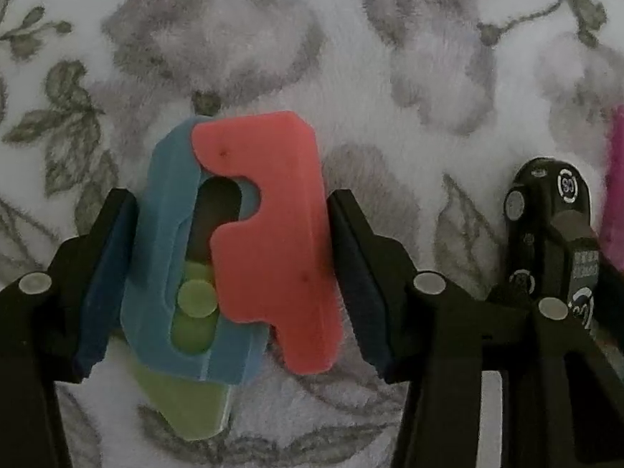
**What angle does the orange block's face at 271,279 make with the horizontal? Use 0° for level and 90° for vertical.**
8°

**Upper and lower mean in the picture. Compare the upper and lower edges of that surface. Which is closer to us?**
upper

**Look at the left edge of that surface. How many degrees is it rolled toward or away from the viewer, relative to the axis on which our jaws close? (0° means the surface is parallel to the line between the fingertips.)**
away by 4°

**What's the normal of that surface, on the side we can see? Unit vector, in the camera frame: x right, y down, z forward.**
x=0.14, y=0.17, z=-0.98

